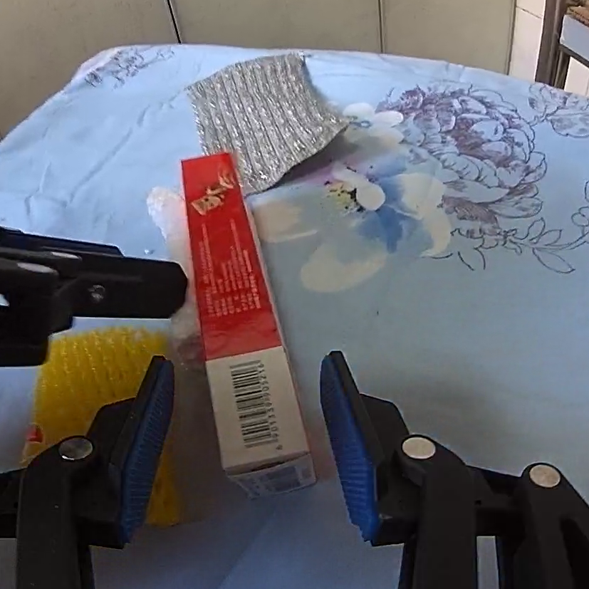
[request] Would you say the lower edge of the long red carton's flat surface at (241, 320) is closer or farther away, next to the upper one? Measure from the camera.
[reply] Closer
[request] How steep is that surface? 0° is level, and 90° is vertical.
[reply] 1°
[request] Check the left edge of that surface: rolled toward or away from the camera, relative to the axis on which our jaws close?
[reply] Away
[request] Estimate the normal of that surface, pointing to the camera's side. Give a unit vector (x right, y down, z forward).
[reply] (-0.07, -0.59, -0.81)
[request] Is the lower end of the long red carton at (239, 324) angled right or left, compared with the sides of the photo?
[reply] Right
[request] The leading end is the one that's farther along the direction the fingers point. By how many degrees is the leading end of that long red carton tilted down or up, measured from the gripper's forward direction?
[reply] Up by 32°
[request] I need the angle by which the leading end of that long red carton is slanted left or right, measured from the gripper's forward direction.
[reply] Left by 10°
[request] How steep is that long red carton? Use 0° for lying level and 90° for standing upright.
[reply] 1°
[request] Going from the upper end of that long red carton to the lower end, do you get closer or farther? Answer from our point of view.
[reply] Closer
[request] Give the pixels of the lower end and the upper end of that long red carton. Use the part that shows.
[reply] (270, 495) and (210, 152)
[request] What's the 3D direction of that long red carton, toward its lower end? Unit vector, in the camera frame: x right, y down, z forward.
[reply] (0.22, 0.78, -0.59)
